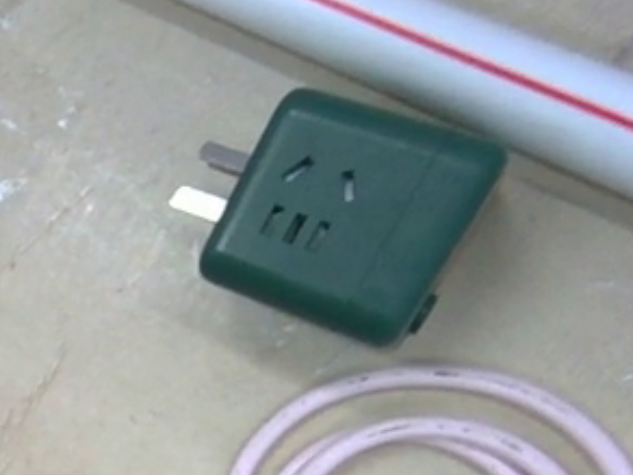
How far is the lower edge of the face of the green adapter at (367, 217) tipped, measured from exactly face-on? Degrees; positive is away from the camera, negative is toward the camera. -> -7
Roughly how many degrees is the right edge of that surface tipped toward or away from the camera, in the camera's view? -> toward by 4°
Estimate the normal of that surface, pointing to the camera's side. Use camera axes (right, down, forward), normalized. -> [-0.10, -0.11, -0.99]
